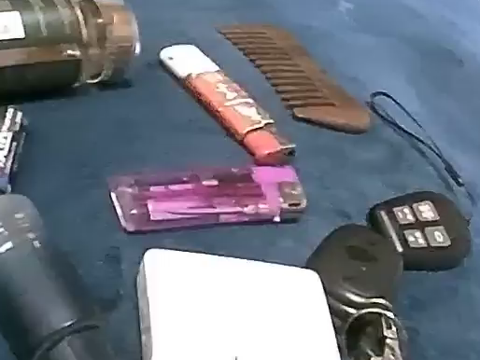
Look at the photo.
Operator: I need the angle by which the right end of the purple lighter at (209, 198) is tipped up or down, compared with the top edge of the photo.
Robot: 5 degrees up
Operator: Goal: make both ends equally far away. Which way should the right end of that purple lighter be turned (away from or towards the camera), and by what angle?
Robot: turn it 27 degrees towards the camera
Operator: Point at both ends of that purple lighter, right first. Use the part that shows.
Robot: (306, 192) and (112, 208)
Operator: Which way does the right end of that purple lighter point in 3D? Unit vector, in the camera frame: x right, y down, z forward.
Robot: (0.87, -0.08, 0.49)
